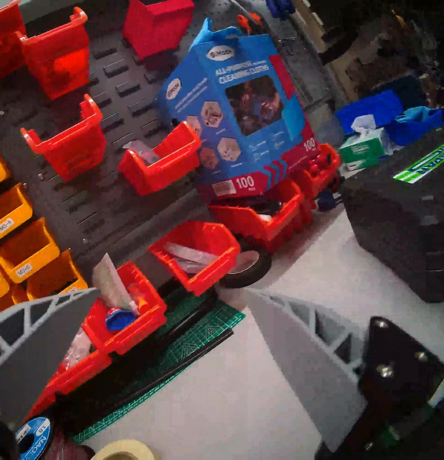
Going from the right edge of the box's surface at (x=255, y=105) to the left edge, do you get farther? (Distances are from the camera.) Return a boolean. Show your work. Normal (right, down, forward): x=0.59, y=0.06, z=-0.80
Result: false
